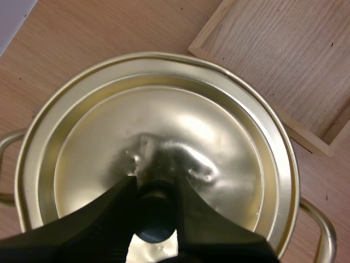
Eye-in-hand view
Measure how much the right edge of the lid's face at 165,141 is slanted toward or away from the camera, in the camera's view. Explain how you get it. Normal (right, down, forward): (-0.03, 0.10, -0.99)
Result: Toward the camera by 4°.
